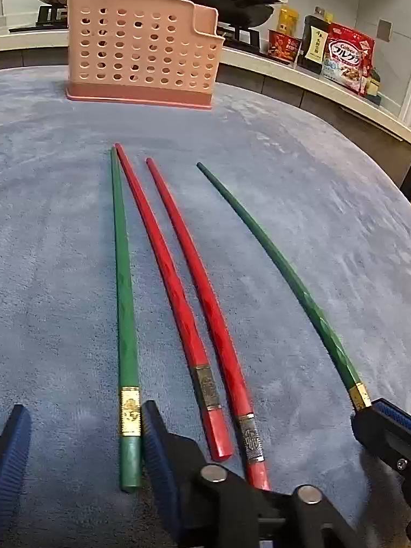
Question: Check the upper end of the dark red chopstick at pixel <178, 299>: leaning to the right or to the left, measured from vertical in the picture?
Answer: To the left.

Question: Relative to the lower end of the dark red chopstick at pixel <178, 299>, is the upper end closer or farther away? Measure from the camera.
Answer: Farther away.

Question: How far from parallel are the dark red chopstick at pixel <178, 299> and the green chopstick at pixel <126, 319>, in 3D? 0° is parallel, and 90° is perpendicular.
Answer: 7°.

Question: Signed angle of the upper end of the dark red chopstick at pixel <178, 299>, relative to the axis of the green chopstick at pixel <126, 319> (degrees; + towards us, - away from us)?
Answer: 2

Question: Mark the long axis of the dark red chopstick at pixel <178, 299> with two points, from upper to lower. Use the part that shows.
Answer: <116, 143> and <223, 459>

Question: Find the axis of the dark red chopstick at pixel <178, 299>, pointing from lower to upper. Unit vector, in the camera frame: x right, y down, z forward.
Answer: (-0.32, -0.73, 0.60)

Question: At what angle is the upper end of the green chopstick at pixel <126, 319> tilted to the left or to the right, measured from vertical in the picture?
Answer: To the left by 3°.

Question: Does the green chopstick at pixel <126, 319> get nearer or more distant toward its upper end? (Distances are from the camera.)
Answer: More distant.

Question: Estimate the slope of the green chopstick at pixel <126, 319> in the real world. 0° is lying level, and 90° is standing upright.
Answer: 0°.

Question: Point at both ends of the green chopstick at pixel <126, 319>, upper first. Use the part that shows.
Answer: <112, 147> and <131, 491>

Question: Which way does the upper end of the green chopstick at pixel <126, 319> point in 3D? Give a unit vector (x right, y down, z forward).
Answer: (-0.20, -0.73, 0.65)

